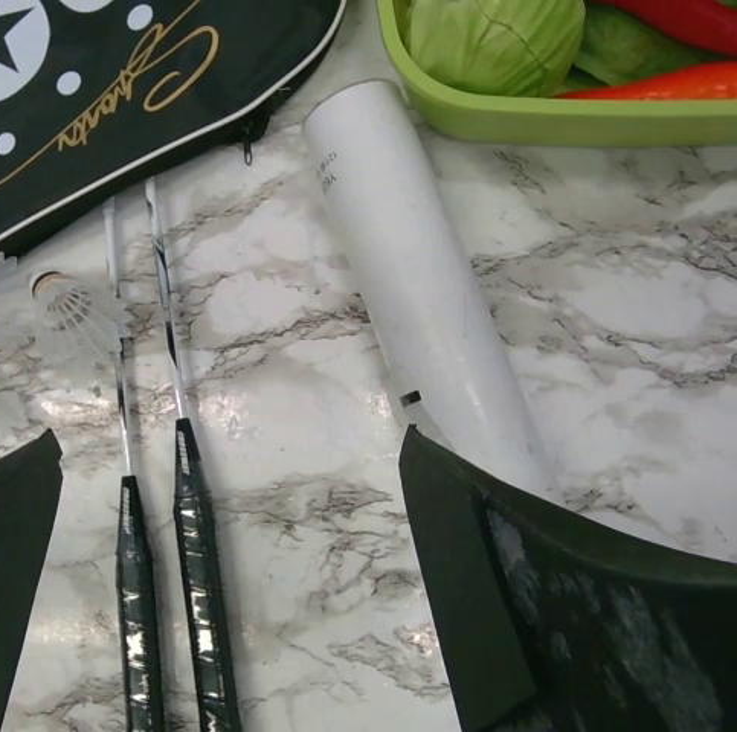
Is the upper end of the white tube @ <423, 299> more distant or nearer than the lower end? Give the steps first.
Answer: Ends: upper <335, 94>; lower <510, 505>
Axis, lower to upper (right, down, forward): x=-0.36, y=-0.92, z=0.15
Result: More distant
